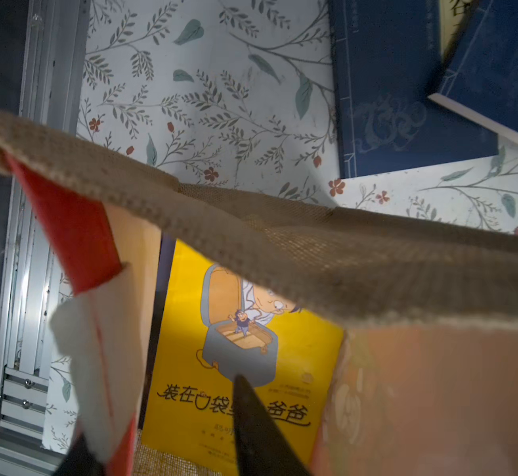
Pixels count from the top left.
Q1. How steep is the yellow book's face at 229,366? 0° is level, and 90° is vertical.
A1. 3 degrees.

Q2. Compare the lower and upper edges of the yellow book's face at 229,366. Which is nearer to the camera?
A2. The upper edge.

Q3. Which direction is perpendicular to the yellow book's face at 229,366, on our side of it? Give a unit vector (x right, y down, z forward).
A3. x=0.15, y=0.11, z=-0.98

